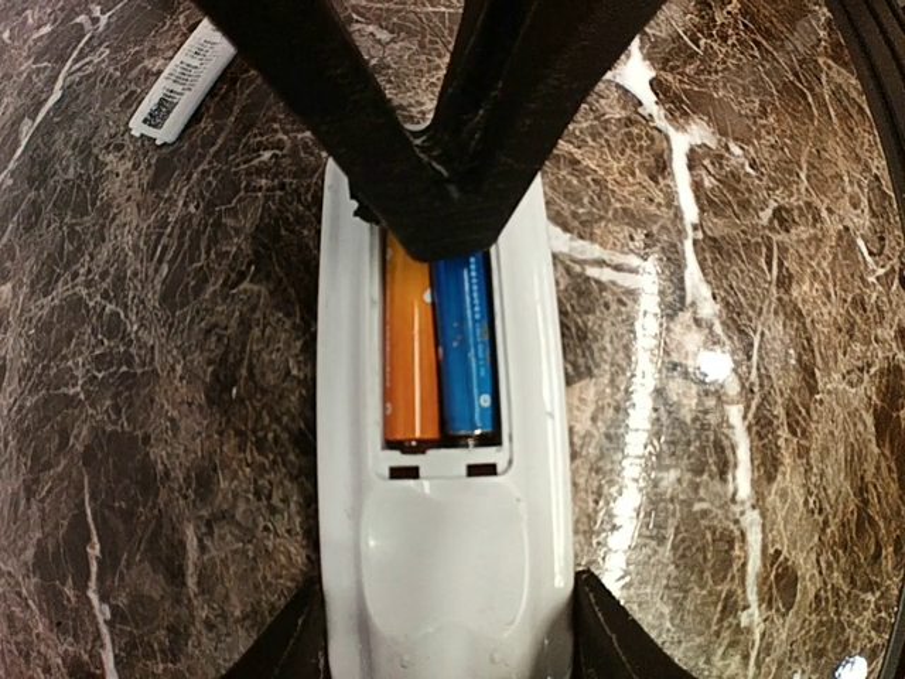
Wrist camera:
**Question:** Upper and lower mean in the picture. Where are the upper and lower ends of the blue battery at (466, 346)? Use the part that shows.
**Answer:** (459, 256) and (472, 436)

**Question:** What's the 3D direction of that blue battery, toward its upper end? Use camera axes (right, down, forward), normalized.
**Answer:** x=-0.07, y=-0.98, z=0.20

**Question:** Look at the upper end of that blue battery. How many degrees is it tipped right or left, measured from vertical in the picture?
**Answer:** 4 deg left

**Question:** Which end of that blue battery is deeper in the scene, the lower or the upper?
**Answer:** the upper end

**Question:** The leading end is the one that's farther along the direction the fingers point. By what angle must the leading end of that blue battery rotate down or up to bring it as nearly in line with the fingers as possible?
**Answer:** turn it 55 deg down

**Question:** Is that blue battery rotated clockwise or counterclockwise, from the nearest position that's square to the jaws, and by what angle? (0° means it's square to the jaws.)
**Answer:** 3 deg counterclockwise

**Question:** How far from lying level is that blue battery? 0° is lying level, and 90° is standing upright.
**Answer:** 2 deg

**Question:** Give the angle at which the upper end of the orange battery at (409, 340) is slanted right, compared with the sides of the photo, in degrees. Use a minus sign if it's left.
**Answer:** -3

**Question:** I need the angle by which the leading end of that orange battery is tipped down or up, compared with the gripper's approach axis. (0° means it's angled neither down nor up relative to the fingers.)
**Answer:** 52 deg up

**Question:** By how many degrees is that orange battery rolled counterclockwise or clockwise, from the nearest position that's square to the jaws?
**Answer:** 4 deg counterclockwise

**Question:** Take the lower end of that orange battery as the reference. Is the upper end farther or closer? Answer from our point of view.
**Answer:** farther

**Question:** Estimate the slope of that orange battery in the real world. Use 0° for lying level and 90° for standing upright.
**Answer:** 0 deg

